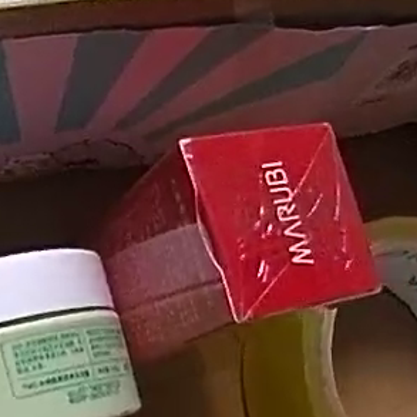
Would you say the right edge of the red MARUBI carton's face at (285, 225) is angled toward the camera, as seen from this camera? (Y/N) N
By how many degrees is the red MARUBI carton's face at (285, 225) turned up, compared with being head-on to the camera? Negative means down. 21
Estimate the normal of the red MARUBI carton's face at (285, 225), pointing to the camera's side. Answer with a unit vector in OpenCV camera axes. x=0.36, y=-0.34, z=-0.87
